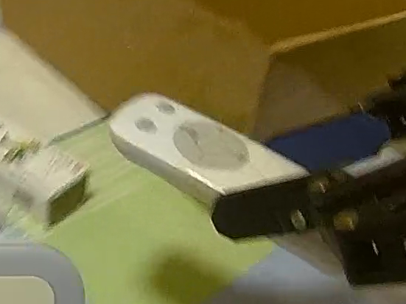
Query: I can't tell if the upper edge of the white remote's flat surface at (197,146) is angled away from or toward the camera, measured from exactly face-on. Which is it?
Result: Away.
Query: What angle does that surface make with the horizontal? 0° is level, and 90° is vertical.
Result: 4°.
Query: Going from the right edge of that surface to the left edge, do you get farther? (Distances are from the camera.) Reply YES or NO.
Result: NO
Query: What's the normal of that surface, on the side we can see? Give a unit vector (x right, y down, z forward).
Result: (0.20, -0.74, -0.65)
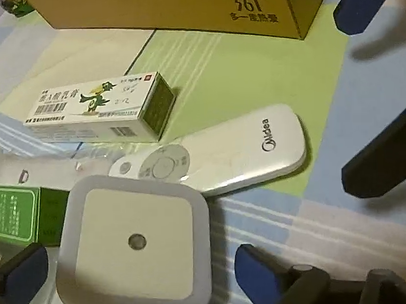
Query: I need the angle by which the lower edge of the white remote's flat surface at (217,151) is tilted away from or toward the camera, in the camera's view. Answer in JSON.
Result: {"direction": "toward", "degrees": 34}
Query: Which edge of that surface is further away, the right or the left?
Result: Left.
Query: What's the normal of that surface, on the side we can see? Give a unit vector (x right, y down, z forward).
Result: (-0.39, -0.52, -0.76)
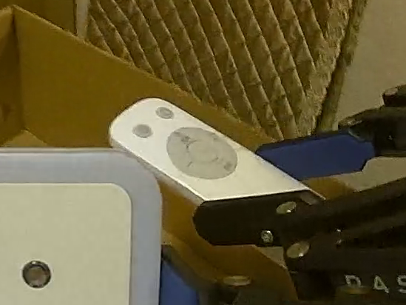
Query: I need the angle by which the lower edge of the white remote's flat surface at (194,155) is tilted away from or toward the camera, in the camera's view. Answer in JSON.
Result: {"direction": "toward", "degrees": 43}
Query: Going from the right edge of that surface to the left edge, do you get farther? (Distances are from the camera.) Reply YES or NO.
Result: NO
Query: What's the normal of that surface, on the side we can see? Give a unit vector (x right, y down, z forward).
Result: (0.22, -0.67, -0.71)
